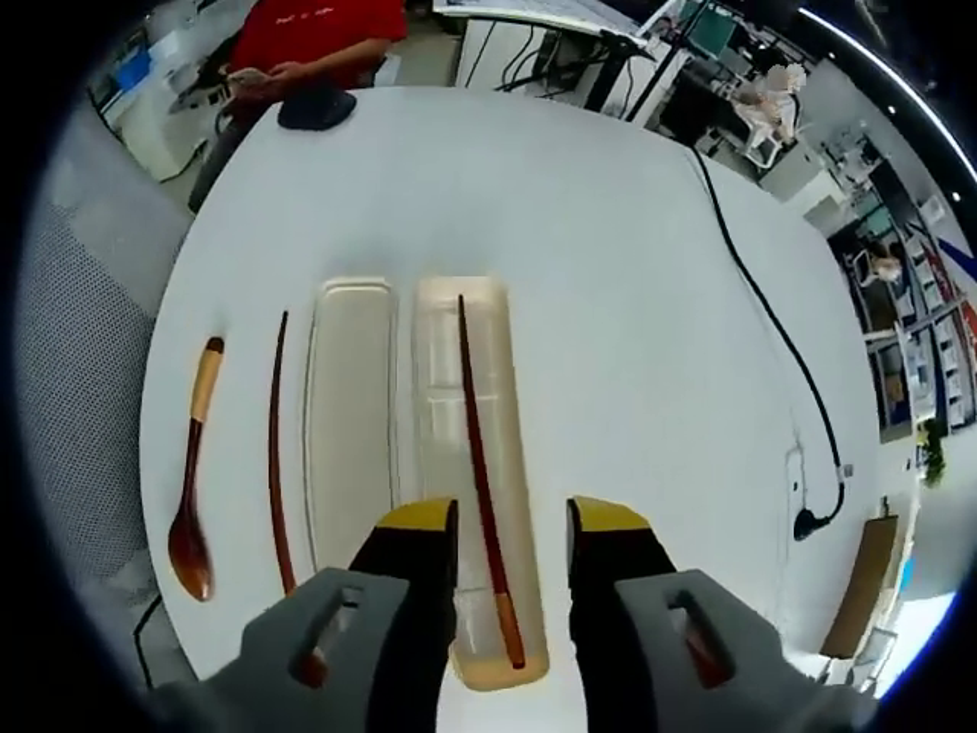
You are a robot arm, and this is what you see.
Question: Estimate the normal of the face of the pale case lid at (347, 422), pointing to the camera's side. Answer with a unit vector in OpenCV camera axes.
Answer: x=0.17, y=-0.28, z=-0.94

